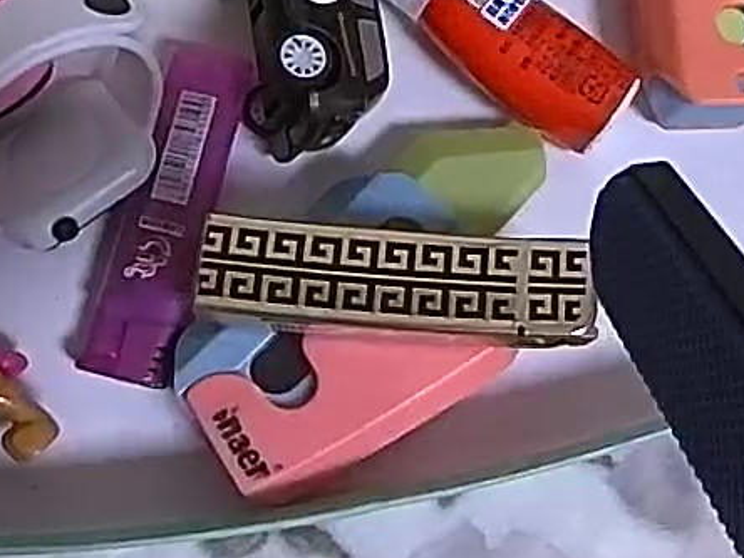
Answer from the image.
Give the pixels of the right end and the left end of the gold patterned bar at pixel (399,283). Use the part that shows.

(600,295) and (198,262)

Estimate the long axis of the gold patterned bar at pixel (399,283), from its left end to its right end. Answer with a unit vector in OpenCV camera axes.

[0.99, 0.11, 0.11]

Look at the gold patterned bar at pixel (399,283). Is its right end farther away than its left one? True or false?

true

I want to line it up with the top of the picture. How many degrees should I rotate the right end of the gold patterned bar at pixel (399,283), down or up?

turn it 5° up

